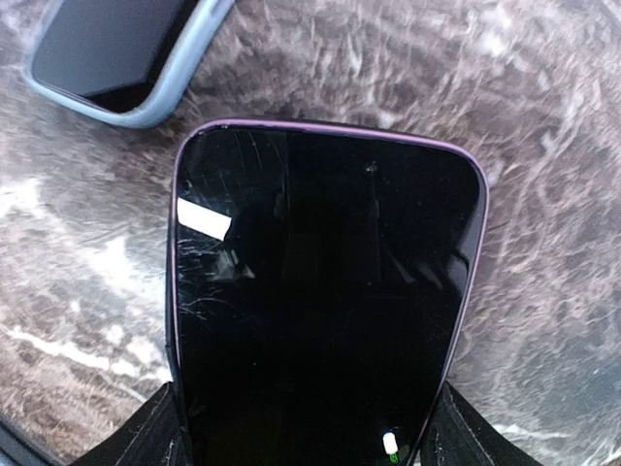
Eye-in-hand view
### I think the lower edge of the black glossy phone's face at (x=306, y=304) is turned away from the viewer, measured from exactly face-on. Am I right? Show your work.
Normal (right, down, forward): (0.02, 0.11, -0.99)
Result: yes

